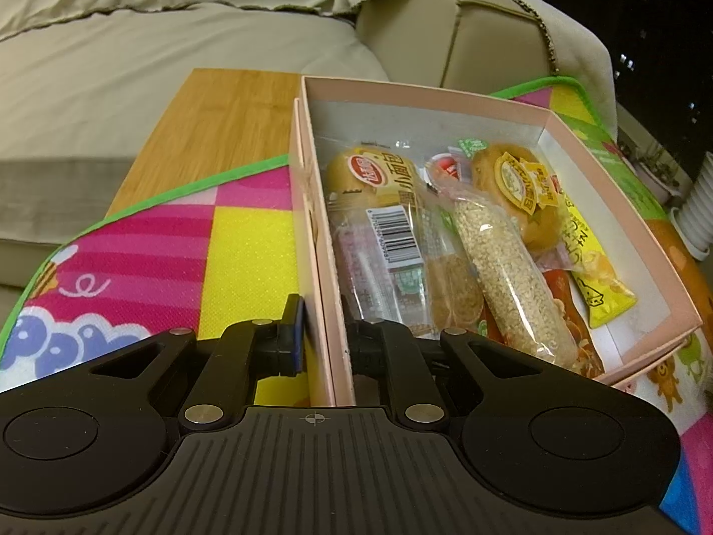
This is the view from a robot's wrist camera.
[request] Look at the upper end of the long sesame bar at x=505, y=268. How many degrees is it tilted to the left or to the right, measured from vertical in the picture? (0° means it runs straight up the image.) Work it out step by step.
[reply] Ends: upper x=435, y=157; lower x=564, y=383
Result: to the left by 30°
